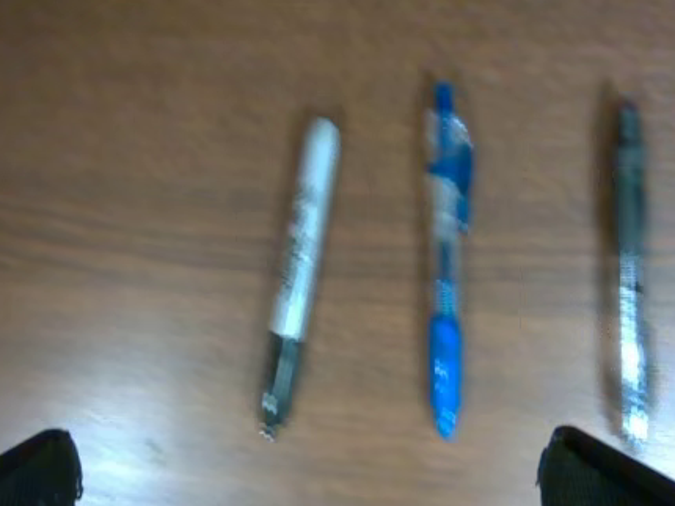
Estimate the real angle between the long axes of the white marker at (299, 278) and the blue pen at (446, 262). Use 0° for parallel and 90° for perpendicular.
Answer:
12°
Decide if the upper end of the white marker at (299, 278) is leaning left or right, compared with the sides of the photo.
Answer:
Right
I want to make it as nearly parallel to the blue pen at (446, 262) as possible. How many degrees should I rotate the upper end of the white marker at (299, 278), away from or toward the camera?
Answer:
Turn it 1° toward the camera
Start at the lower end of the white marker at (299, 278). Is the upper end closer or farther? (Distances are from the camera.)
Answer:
Closer
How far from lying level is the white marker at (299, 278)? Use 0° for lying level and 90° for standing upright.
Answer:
2°
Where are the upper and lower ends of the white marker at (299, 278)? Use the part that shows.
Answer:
(326, 119) and (271, 439)
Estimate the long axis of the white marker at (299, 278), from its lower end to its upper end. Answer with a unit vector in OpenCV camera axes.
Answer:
(0.18, -0.97, -0.19)
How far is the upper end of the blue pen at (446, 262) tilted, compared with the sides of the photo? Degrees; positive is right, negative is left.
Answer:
2
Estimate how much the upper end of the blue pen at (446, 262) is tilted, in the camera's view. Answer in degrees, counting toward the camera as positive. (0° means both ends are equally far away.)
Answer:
16
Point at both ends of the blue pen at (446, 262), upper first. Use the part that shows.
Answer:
(451, 83) and (440, 438)
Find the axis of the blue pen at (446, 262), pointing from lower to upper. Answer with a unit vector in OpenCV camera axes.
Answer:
(-0.03, -0.97, -0.22)
